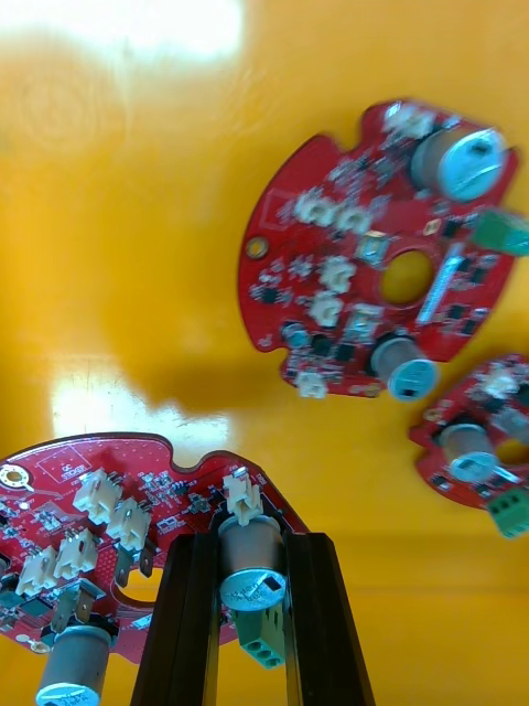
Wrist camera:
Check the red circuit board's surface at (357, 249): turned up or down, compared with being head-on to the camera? down
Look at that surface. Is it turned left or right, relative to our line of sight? right
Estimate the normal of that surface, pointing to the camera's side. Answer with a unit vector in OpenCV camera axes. x=0.17, y=0.51, z=-0.85
